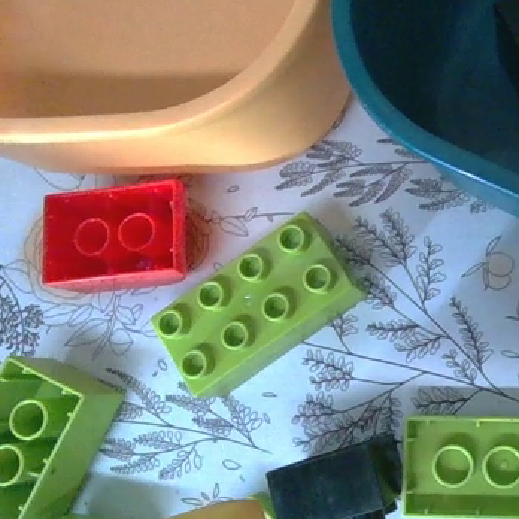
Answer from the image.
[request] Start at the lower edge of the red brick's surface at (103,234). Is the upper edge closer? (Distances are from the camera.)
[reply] No
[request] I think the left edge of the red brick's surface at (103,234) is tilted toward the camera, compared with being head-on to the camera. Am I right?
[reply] No
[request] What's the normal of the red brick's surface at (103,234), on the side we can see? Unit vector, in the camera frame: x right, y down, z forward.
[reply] x=-0.35, y=-0.12, z=-0.93
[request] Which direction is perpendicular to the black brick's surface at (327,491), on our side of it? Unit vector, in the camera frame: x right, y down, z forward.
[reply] x=-0.42, y=-0.23, z=-0.88
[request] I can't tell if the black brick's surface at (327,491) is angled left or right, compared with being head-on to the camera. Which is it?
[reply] Left
